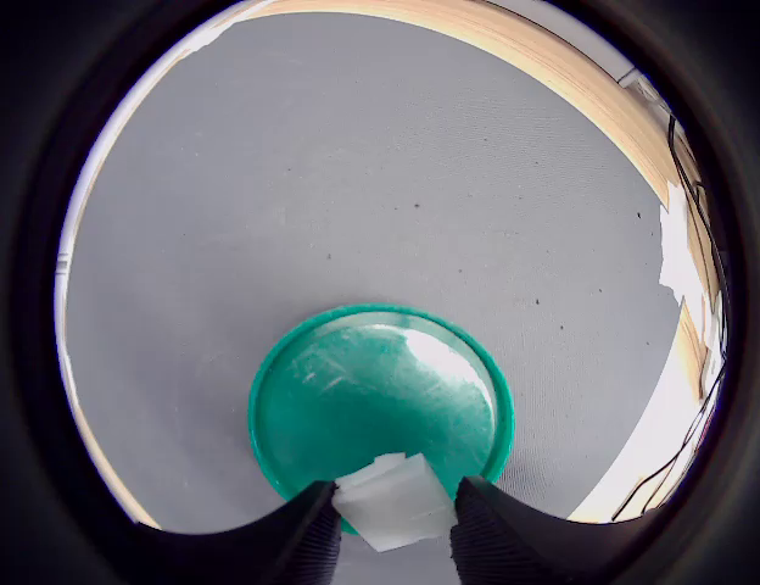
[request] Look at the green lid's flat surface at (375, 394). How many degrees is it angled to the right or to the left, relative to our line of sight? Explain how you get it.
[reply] Normal (right, down, forward): [-0.04, -0.02, -1.00]
Result: 3° to the left
